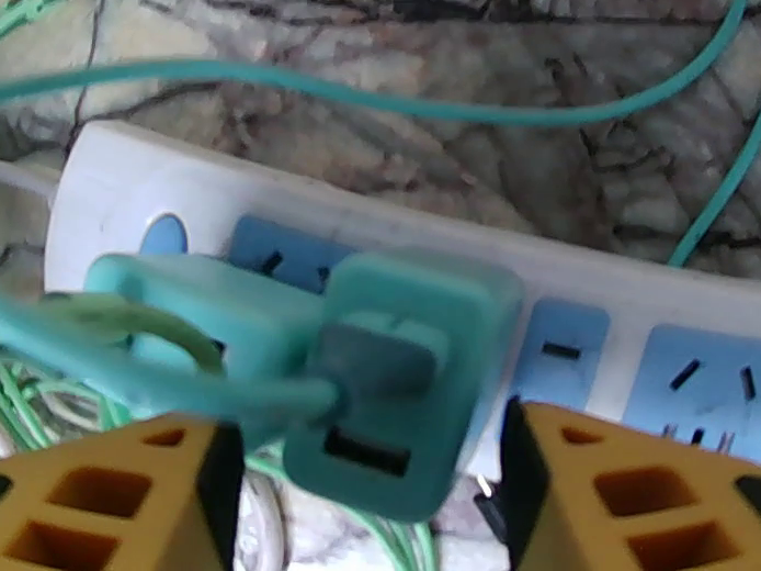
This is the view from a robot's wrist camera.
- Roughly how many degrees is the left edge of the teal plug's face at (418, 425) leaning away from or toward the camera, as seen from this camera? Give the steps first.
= Normal (right, down, forward): x=-0.21, y=0.11, z=-0.97
Result: 9 degrees away from the camera.
